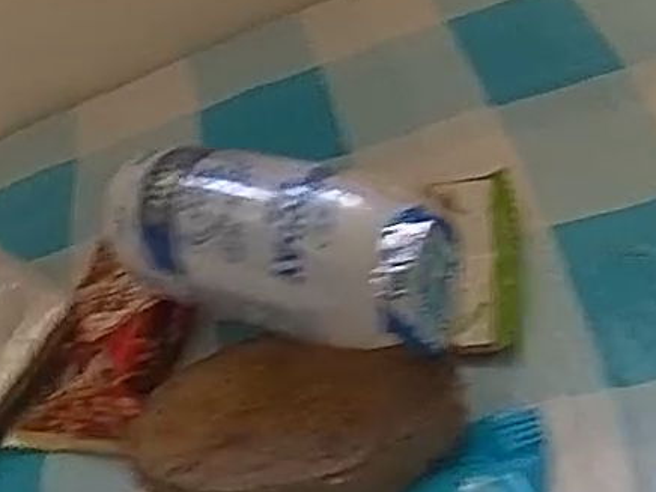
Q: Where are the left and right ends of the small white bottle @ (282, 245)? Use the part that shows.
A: (105, 207) and (455, 293)
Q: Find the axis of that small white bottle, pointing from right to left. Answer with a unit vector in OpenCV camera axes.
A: [-0.87, -0.17, 0.47]
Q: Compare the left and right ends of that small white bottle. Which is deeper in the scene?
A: Left
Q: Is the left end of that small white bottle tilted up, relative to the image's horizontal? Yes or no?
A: Yes
